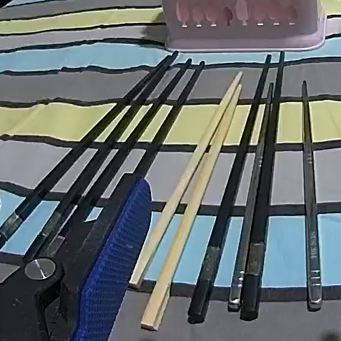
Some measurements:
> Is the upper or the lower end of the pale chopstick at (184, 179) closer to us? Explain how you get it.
Ends: upper (240, 72); lower (130, 286)
Axis, lower to upper (right, down, forward): (0.38, -0.68, 0.63)
Result: The lower end
